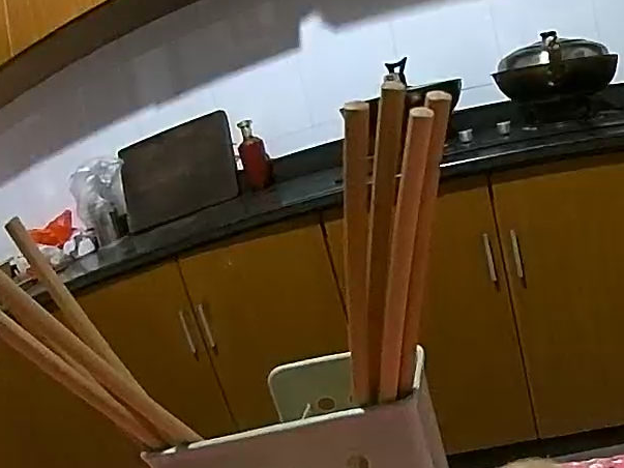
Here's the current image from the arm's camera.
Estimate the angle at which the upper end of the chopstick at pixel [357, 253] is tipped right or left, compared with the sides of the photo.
0°
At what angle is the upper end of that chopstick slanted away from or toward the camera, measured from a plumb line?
toward the camera by 25°
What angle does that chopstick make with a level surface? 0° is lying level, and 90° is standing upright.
62°
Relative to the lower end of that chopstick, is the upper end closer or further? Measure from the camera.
closer
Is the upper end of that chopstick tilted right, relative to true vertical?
yes
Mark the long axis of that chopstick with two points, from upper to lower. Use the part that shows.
[361, 101] and [359, 405]
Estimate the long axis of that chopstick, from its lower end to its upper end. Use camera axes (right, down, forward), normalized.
[-0.05, -0.84, -0.54]
